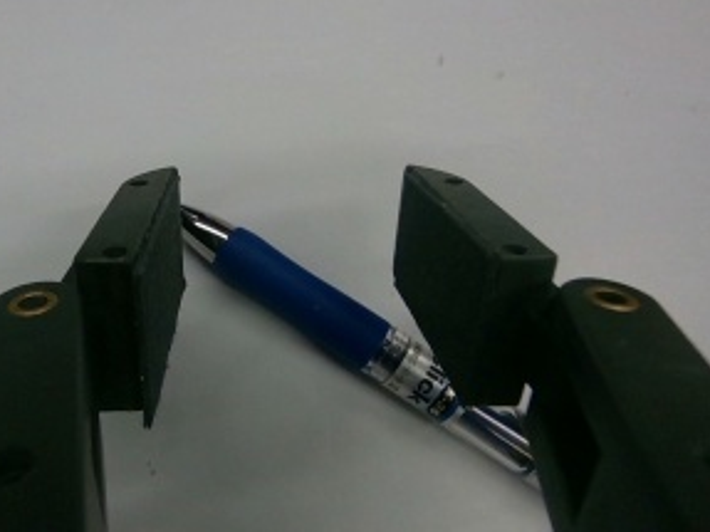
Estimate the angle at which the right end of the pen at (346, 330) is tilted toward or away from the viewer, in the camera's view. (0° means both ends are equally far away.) away from the viewer by 4°
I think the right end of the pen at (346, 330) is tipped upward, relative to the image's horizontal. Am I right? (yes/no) no
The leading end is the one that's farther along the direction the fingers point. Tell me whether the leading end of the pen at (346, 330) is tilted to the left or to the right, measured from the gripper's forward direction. to the left
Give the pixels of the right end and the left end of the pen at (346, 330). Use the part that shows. (544, 469) and (178, 213)
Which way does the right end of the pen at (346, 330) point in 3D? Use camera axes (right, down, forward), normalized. [0.83, 0.56, 0.00]
